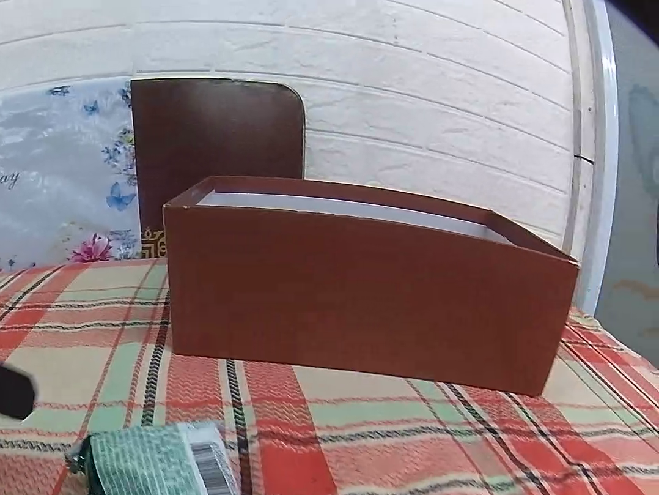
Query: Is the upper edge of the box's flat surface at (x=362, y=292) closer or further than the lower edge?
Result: closer
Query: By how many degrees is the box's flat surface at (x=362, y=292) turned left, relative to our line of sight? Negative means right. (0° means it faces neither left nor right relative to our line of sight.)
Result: -8
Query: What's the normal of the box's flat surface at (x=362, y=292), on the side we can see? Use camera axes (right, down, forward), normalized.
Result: x=0.07, y=0.29, z=-0.96
